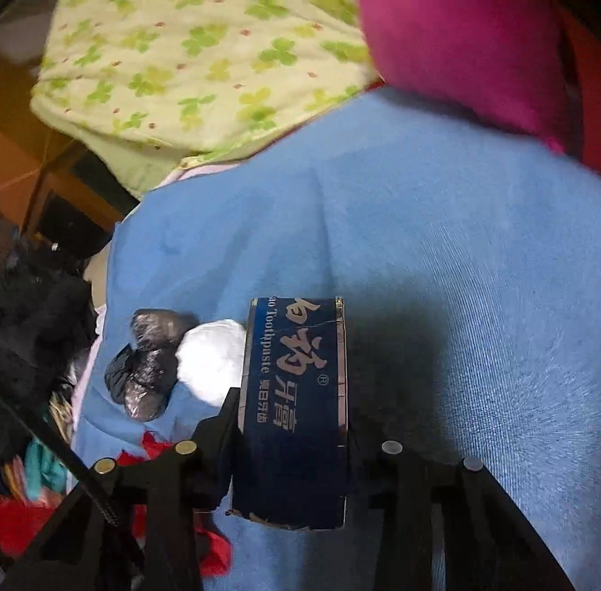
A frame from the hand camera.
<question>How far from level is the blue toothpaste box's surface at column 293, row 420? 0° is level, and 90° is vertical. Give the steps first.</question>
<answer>Normal (right, down, forward): [-0.05, -0.60, -0.80]
Up: [-0.54, -0.52, -0.66]
Result: 30 deg.</answer>
